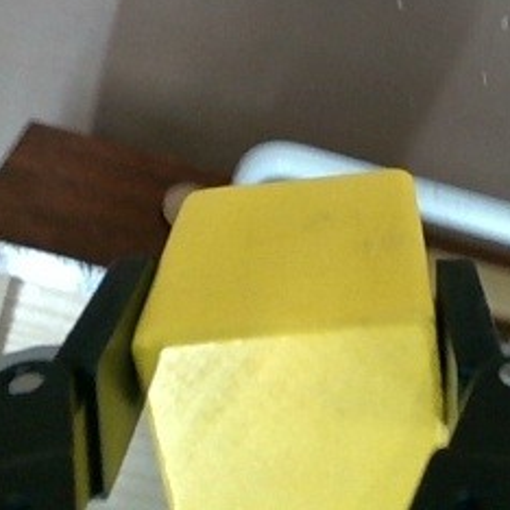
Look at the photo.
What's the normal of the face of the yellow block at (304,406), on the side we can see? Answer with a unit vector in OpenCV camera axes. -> [-0.12, 0.50, -0.86]
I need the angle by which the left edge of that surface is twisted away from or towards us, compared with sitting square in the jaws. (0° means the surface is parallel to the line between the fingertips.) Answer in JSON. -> {"direction": "away", "degrees": 2}
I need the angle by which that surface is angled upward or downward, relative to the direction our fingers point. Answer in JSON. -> {"direction": "down", "degrees": 6}
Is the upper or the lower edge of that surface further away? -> Lower.
